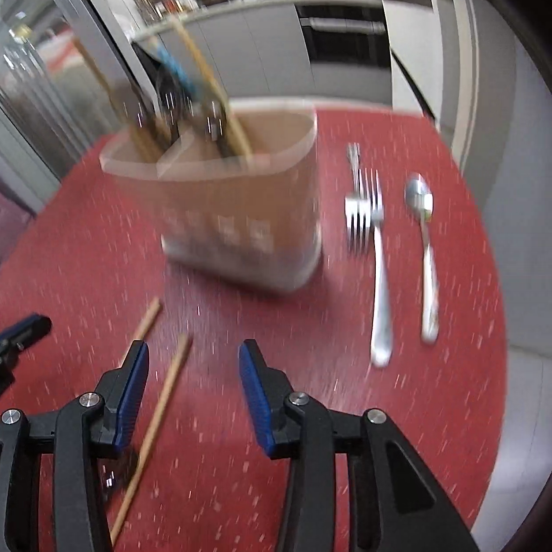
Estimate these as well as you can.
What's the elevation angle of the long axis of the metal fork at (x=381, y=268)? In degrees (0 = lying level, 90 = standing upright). 3°
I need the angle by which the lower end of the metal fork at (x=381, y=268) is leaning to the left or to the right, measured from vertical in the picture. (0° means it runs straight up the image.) 3° to the right
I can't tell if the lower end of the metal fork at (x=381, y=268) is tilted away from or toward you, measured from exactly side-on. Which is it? Toward me
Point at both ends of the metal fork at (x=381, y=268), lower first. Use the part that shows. (x=377, y=367) and (x=368, y=171)
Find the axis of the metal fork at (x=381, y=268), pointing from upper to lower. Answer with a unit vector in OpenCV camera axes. x=-0.16, y=0.87, z=-0.47
